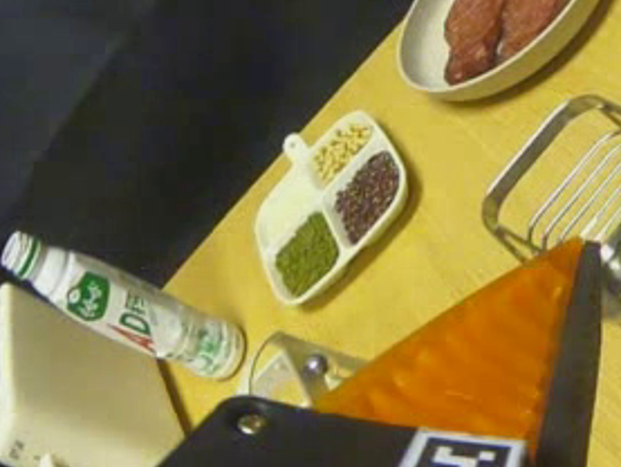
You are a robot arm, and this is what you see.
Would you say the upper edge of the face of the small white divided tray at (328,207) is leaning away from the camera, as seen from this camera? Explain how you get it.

Normal (right, down, forward): x=-0.77, y=-0.40, z=-0.49
Result: yep

